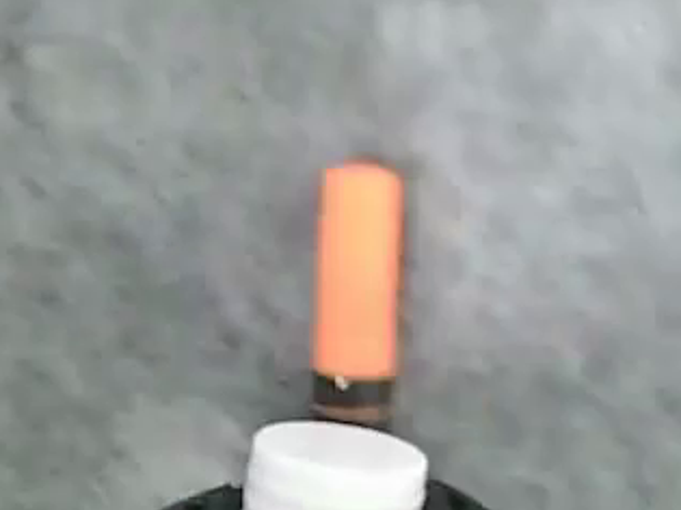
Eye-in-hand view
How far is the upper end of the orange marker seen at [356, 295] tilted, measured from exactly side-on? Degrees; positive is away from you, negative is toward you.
-9

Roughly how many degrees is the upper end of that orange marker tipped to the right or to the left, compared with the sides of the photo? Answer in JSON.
{"direction": "right", "degrees": 3}

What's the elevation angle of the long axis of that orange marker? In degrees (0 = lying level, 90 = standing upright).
3°

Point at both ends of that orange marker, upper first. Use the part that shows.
[363, 162] and [350, 425]

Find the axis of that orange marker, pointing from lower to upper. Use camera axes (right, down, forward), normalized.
x=0.05, y=-0.99, z=-0.11

